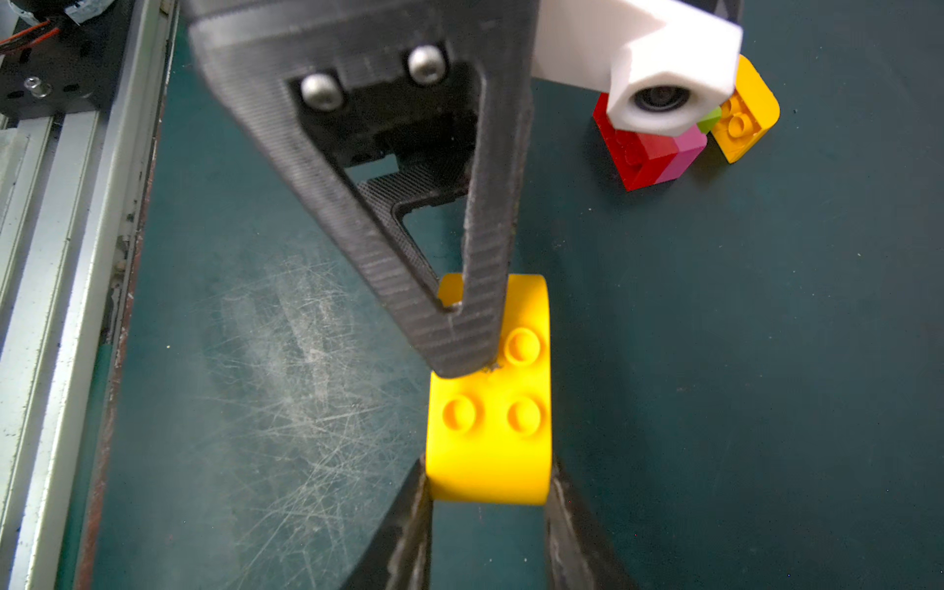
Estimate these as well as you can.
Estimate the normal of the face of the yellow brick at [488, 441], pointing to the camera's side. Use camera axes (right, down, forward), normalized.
[-0.02, -0.18, -0.98]
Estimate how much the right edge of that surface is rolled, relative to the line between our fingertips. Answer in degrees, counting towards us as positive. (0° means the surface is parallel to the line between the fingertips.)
0
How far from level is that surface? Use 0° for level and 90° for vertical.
9 degrees
